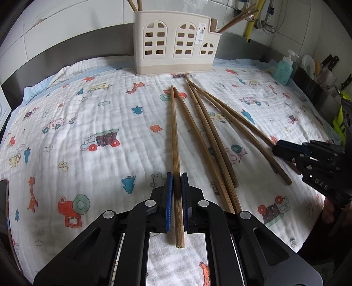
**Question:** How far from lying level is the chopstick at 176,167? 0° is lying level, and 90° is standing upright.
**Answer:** 1 deg

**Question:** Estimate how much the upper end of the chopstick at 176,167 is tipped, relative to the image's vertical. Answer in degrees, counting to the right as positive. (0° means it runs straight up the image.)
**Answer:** -3

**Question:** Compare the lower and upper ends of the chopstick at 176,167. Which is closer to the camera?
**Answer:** the lower end

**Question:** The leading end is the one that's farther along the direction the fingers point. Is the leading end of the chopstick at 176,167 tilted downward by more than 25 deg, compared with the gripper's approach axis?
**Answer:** nope

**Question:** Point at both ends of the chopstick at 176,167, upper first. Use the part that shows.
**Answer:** 172,85 and 180,248

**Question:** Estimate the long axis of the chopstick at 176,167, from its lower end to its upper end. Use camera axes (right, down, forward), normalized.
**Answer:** x=-0.04, y=-0.79, z=0.61

